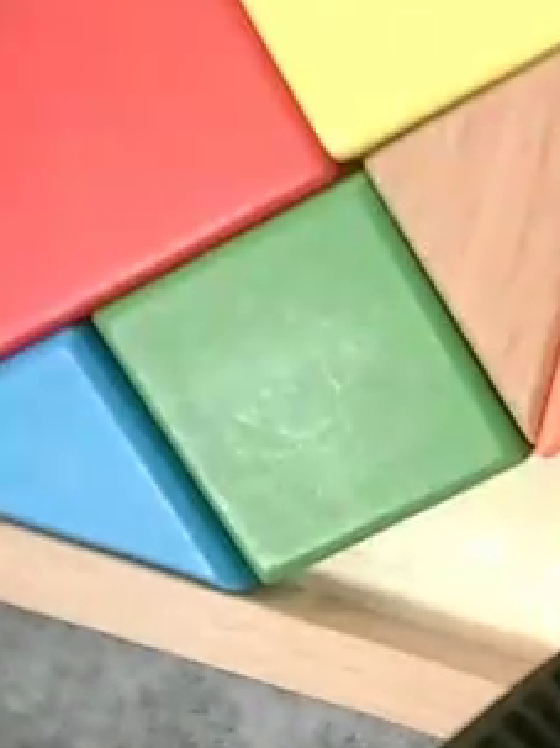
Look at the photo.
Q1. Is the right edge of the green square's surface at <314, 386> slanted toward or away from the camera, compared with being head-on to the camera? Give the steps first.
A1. Normal (right, down, forward): [-0.43, 0.21, -0.88]
Result: toward

